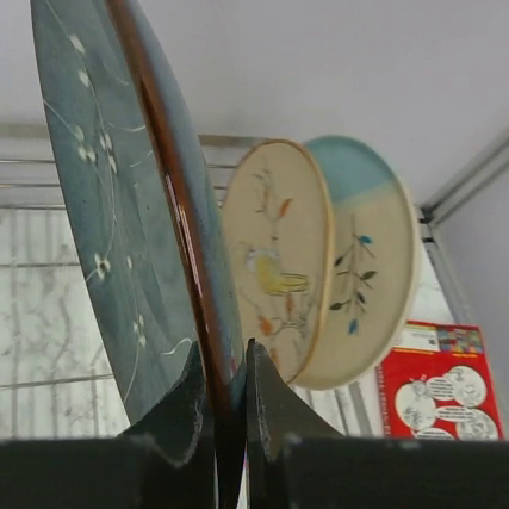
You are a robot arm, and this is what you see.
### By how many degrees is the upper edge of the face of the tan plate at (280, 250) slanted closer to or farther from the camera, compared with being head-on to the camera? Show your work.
Normal (right, down, forward): [-0.90, -0.03, -0.44]
Result: 4° farther

